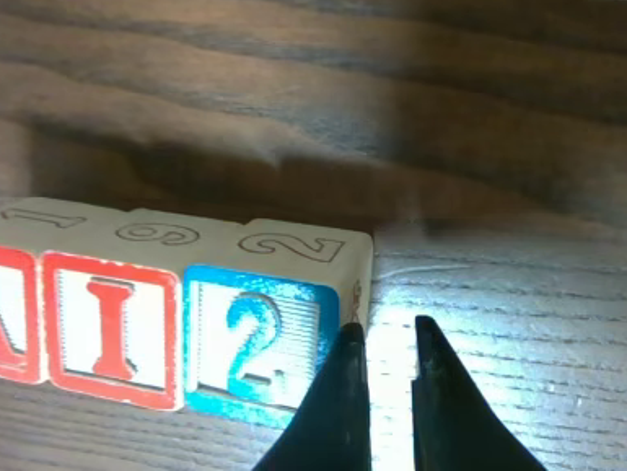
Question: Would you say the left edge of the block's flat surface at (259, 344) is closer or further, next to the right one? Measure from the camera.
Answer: further

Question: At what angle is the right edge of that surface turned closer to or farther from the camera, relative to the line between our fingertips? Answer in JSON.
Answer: {"direction": "closer", "degrees": 10}

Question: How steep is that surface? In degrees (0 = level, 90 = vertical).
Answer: 2 deg

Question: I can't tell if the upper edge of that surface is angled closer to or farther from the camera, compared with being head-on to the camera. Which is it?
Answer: closer

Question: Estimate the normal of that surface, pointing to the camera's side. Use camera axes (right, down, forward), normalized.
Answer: (-0.29, 0.27, -0.92)

